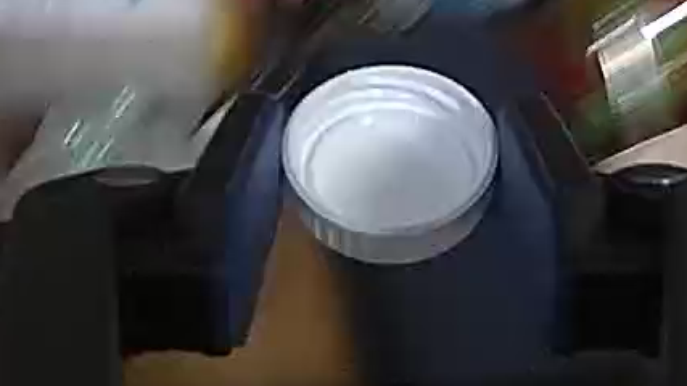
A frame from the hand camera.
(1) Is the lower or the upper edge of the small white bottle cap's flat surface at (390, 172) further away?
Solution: upper
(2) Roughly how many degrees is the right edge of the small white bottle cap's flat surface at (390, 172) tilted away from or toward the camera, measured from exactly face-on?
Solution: 1 degree toward
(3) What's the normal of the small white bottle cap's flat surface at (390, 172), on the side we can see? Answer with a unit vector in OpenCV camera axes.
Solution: x=-0.04, y=-0.42, z=-0.91
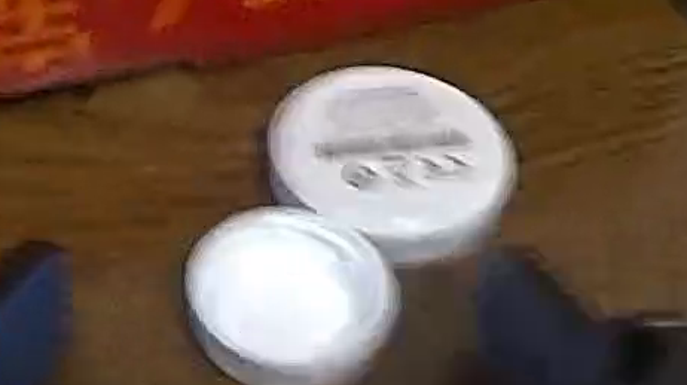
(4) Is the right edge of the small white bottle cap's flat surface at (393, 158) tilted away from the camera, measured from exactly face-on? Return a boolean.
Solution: true
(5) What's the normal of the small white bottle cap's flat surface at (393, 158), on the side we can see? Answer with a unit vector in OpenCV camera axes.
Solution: x=0.13, y=-0.65, z=-0.75
